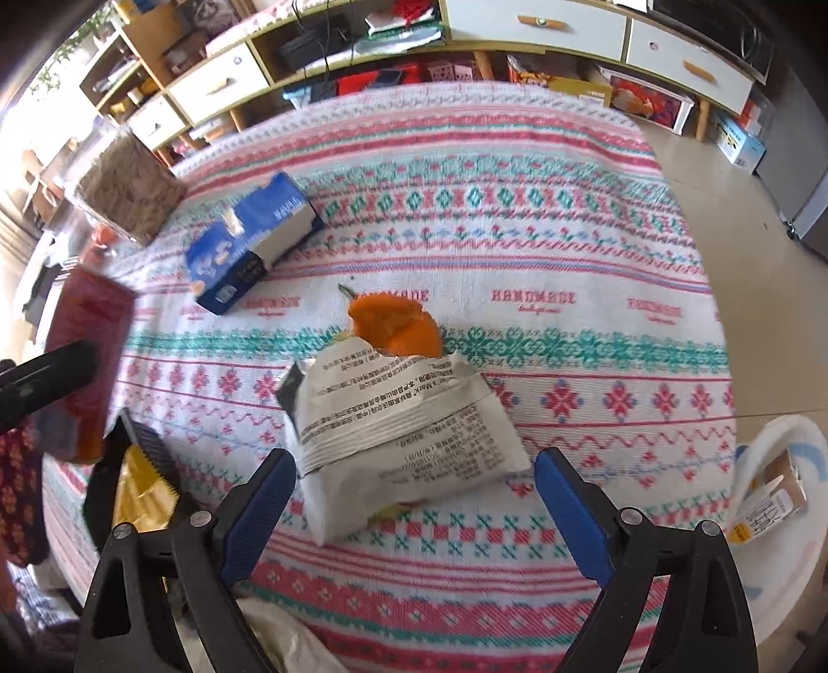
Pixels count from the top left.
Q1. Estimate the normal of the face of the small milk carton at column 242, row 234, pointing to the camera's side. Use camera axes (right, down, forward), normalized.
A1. x=-0.19, y=-0.36, z=-0.91

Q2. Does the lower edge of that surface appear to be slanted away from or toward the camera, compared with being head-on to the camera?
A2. toward

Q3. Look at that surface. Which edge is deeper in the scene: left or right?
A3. left

